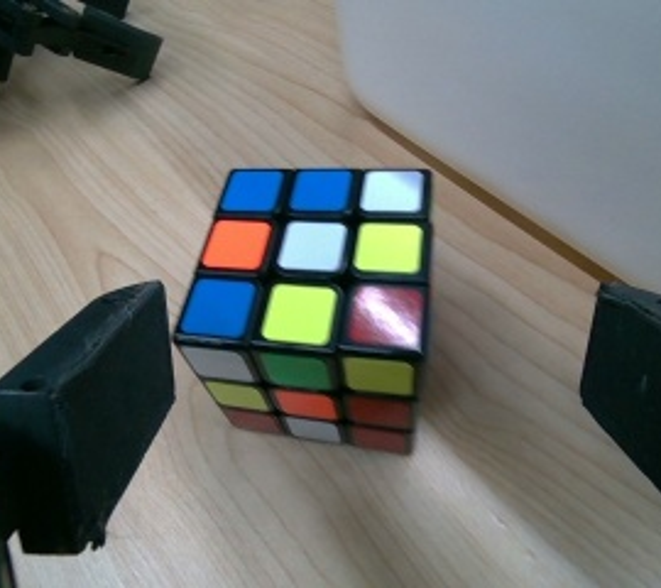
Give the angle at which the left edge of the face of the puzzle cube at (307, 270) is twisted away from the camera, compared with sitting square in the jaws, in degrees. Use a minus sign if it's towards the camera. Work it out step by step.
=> Normal (right, down, forward): [-0.12, -0.56, -0.82]
Line between the fingertips: [1.00, 0.01, 0.00]
Result: 7
